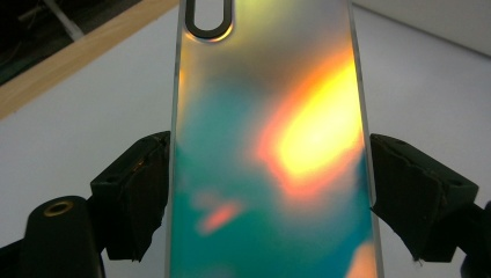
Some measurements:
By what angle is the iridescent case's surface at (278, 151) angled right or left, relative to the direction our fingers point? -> 0 degrees
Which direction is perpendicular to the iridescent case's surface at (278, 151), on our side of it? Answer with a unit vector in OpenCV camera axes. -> x=-0.01, y=-0.17, z=-0.99
